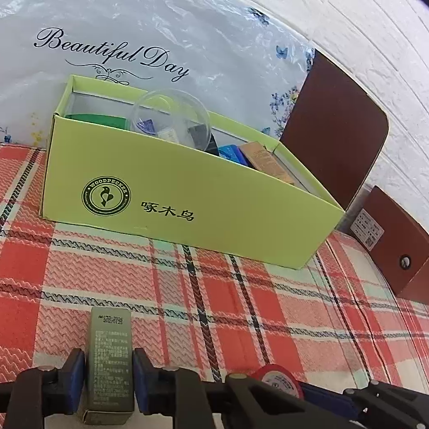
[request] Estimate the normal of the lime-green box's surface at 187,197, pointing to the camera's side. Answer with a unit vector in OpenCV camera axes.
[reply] [0.27, 0.61, -0.75]
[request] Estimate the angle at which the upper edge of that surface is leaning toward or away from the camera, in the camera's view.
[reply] 35 degrees toward
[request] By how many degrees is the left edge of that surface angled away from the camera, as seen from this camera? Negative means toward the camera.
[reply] -15
